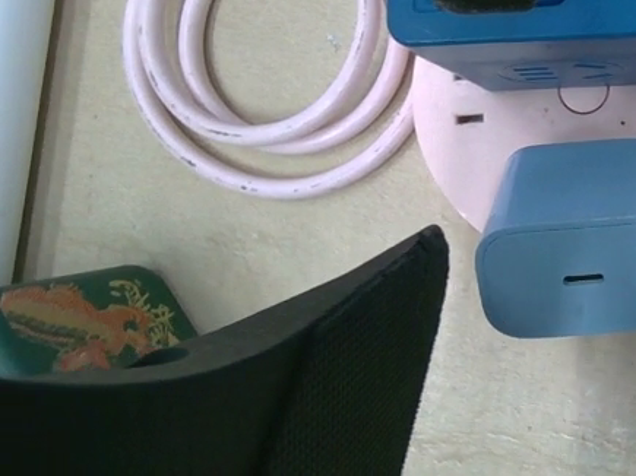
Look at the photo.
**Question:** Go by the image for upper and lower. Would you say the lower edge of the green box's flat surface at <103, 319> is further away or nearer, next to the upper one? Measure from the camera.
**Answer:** Nearer

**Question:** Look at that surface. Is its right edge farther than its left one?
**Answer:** Yes

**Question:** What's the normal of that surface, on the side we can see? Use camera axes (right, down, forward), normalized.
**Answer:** [0.68, -0.58, -0.44]

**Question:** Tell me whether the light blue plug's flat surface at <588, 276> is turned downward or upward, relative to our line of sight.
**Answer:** Downward

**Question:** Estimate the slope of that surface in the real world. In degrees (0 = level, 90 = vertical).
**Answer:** 13°

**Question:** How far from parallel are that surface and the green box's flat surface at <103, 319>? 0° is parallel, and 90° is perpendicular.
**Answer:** 85°

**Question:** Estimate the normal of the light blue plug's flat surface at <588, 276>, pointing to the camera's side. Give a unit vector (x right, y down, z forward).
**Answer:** [-0.42, 0.30, -0.86]

